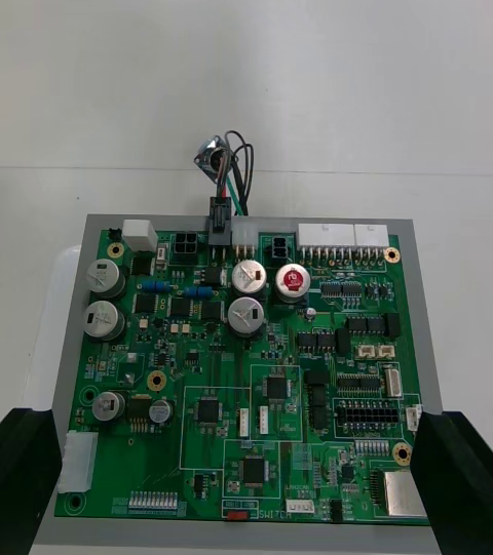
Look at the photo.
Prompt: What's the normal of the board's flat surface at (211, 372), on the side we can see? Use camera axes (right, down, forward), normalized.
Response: x=0.01, y=-0.27, z=-0.96

